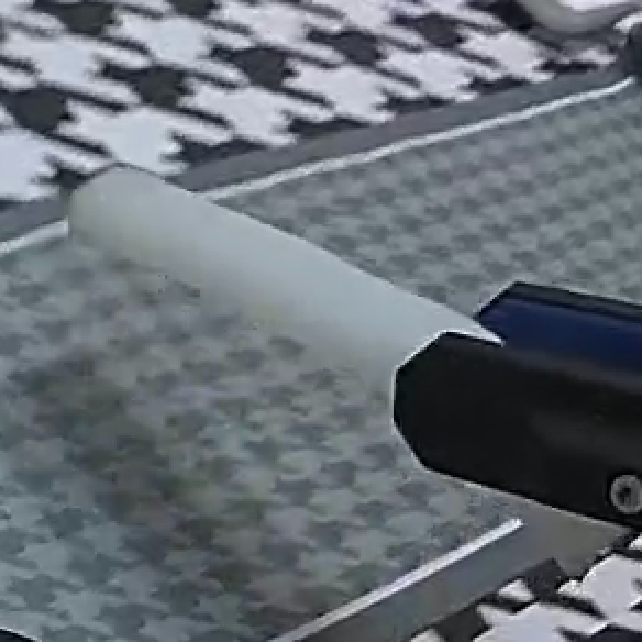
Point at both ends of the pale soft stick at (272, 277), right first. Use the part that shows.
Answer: (464, 372) and (77, 184)
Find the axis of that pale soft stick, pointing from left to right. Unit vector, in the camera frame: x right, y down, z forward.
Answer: [0.80, 0.39, -0.46]
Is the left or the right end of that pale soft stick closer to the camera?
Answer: the right end
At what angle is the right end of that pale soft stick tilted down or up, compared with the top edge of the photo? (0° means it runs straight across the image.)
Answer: 26° down
